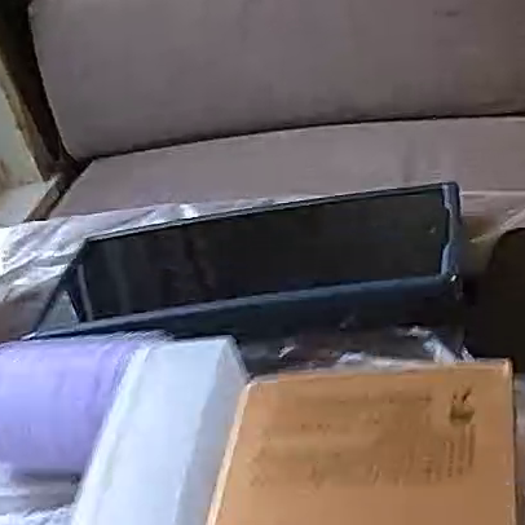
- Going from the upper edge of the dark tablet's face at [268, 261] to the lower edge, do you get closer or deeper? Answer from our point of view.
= Closer
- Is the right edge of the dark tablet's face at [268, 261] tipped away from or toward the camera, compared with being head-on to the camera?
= Toward
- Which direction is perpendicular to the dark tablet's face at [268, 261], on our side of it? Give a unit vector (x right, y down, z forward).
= x=-0.27, y=-0.79, z=-0.54
